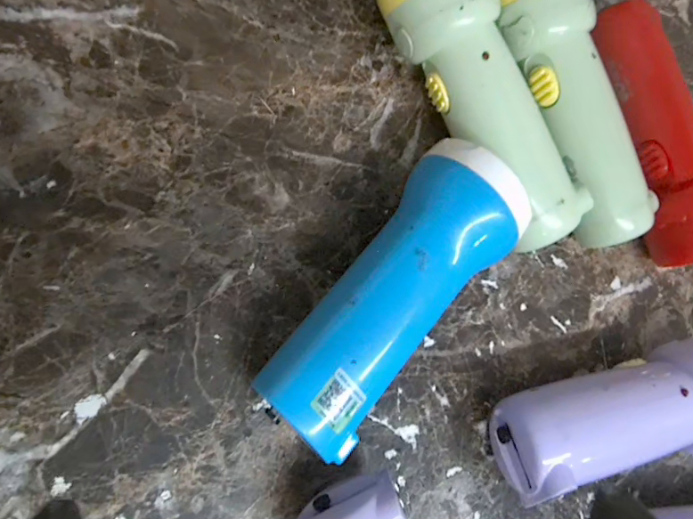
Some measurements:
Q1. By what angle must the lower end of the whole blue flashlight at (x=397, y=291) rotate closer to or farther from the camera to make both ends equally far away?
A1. turn it farther from the camera by 14°

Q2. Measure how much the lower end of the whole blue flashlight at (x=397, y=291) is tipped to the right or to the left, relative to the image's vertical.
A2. left by 38°

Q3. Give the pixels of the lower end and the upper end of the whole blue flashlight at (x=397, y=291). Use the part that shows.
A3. (x=291, y=427) and (x=500, y=158)

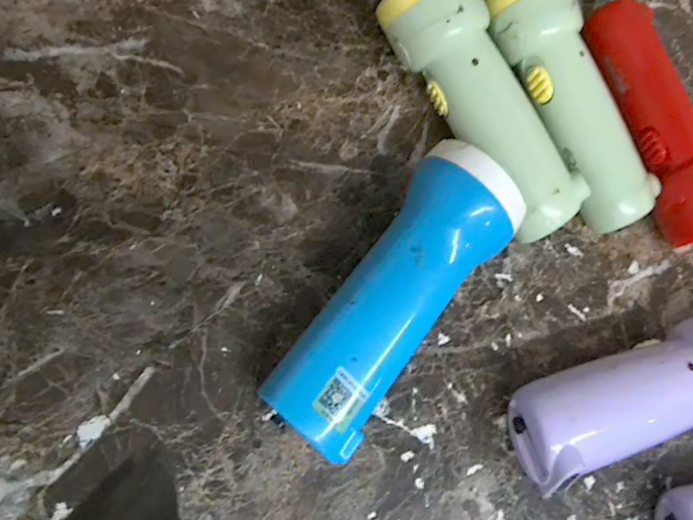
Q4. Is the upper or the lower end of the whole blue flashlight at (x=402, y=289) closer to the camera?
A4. lower

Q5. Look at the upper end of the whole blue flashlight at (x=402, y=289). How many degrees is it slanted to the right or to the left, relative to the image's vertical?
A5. right by 36°

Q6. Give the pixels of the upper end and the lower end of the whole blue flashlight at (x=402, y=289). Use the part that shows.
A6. (x=494, y=160) and (x=299, y=433)

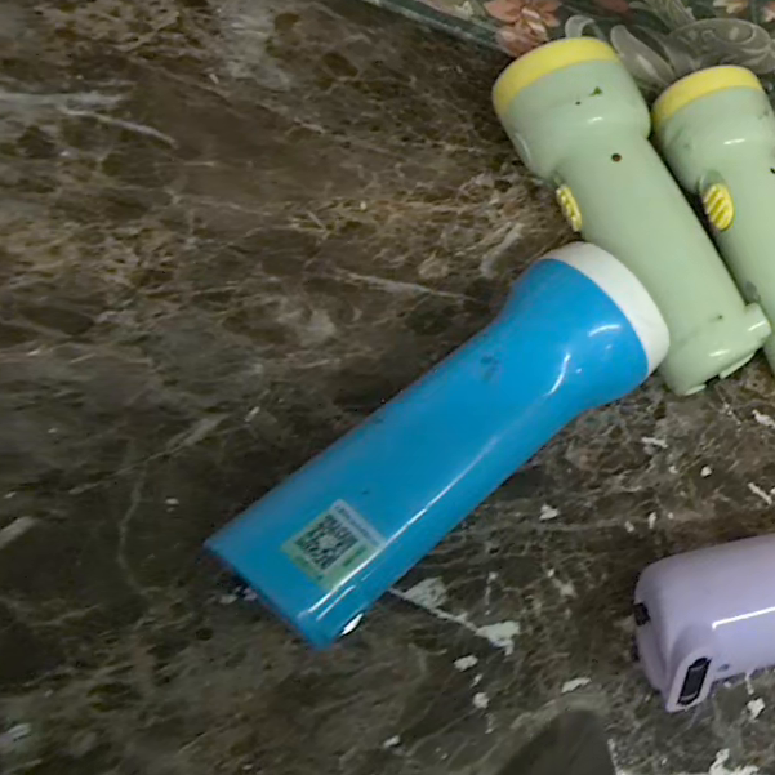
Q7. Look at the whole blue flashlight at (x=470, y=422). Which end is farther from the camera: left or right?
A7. right

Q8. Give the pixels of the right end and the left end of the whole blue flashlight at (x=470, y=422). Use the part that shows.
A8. (x=635, y=276) and (x=266, y=604)

